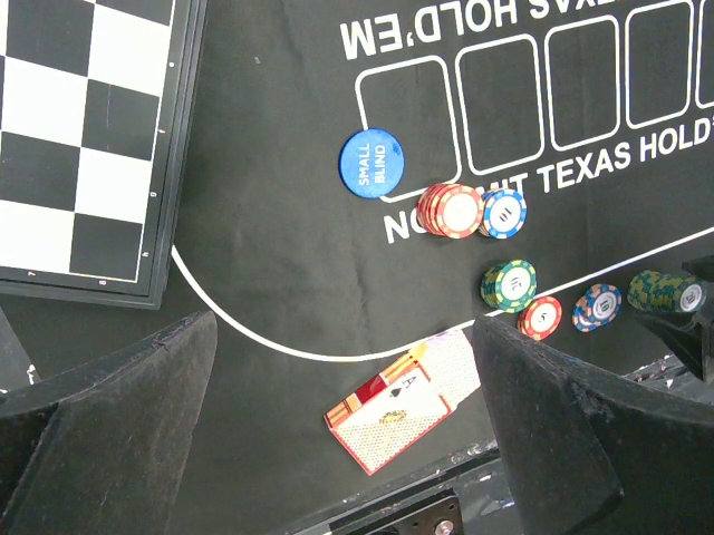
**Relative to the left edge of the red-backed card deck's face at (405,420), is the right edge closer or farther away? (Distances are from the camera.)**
farther away

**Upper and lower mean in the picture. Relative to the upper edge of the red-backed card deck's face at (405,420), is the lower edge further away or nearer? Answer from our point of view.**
further away

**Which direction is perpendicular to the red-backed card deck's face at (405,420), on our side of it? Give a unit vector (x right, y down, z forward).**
(0.33, 0.23, -0.91)

